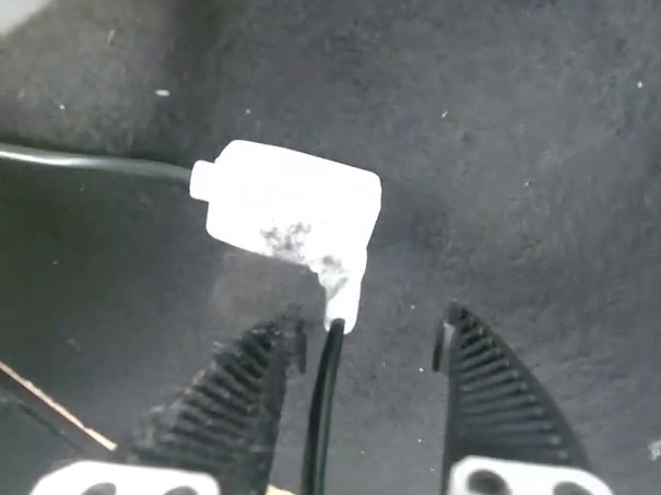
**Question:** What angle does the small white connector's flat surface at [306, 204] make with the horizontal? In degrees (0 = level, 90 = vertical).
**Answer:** 19 deg

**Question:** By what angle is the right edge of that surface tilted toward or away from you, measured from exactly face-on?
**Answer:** Toward by 7 deg

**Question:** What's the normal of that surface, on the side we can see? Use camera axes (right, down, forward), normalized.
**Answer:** [-0.08, 0.18, -0.98]

